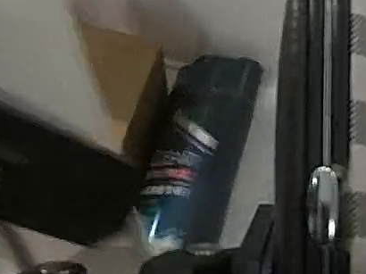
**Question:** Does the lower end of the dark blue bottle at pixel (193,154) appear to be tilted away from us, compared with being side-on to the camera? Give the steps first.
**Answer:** Ends: lower (169,258); upper (220,50)
Axis, upper to lower (right, down, forward): x=-0.23, y=0.86, z=-0.46
Result: no

